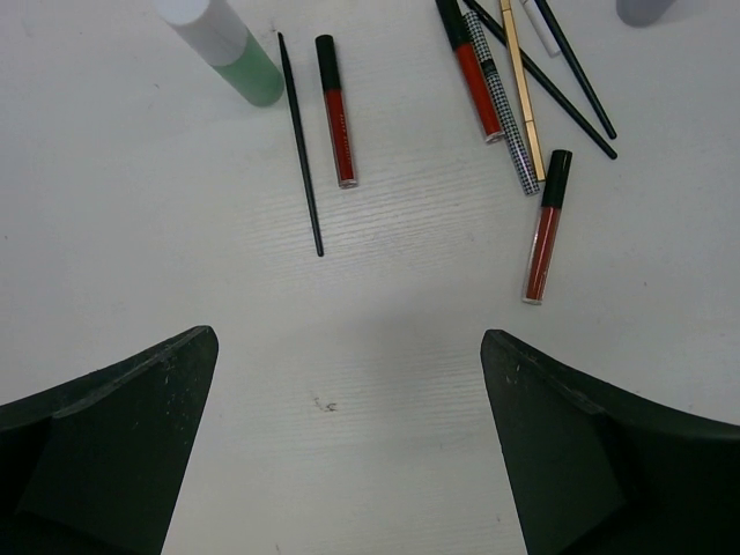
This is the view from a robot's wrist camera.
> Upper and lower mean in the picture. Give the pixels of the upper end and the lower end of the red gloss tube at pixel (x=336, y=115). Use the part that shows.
(x=322, y=35) and (x=348, y=188)
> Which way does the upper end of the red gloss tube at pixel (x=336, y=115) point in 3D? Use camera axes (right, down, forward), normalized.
(-0.17, -0.99, -0.02)
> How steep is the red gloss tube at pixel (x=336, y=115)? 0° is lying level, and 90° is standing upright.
0 deg.
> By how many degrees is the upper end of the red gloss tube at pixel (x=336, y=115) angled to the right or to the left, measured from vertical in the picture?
To the left by 10 deg.
